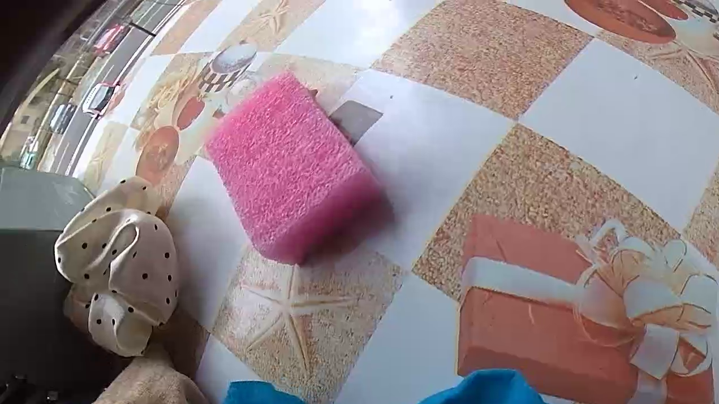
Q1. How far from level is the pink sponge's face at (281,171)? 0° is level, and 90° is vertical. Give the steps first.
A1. Normal (right, down, forward): x=-0.38, y=-0.31, z=-0.87
Up: x=-0.39, y=-0.32, z=-0.86
Result: 1 degree

